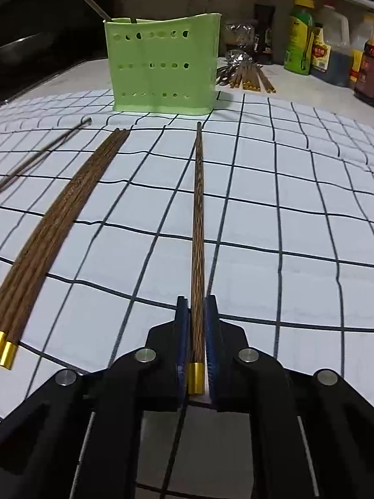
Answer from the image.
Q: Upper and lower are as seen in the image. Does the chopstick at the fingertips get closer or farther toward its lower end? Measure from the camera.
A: Closer.
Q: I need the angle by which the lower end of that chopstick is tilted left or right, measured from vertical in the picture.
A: 0 degrees.
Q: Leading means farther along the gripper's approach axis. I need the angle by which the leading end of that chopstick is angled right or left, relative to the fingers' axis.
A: Right by 1 degree.
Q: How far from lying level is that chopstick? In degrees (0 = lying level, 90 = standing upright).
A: 1 degree.
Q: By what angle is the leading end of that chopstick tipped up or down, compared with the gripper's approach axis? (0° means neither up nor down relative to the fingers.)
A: Up by 34 degrees.
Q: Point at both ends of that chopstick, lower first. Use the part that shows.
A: (197,394) and (198,121)
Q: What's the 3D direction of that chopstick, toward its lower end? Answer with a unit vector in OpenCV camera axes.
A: x=-0.03, y=0.78, z=-0.63
